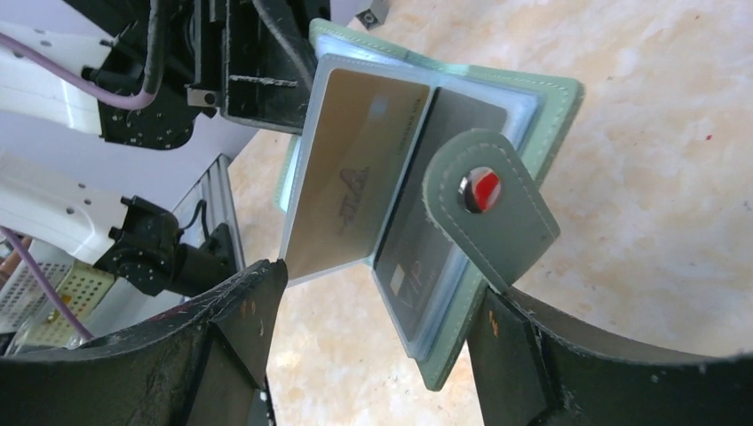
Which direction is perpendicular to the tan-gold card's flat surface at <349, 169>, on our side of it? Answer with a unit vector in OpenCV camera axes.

[0.56, 0.53, -0.64]

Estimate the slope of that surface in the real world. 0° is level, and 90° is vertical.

81 degrees

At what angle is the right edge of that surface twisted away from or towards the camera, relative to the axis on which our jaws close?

34 degrees away from the camera

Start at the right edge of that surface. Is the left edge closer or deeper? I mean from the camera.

Closer

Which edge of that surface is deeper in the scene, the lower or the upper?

The lower edge

